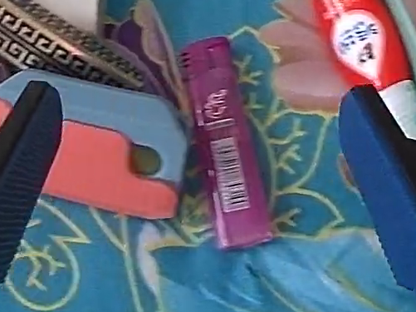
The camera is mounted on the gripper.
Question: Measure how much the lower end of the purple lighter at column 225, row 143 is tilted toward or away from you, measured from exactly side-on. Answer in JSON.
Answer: {"direction": "toward", "degrees": 17}

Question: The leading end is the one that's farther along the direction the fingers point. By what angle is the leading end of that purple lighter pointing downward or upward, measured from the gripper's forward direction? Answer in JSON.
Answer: {"direction": "up", "degrees": 36}

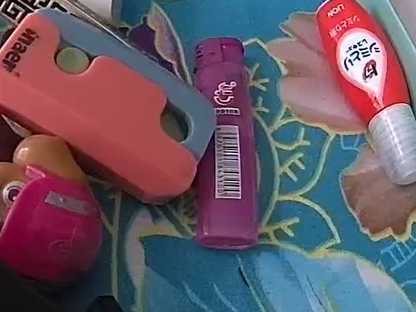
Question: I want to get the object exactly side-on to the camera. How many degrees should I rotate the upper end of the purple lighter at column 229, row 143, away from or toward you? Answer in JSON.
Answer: {"turn": "toward", "degrees": 34}

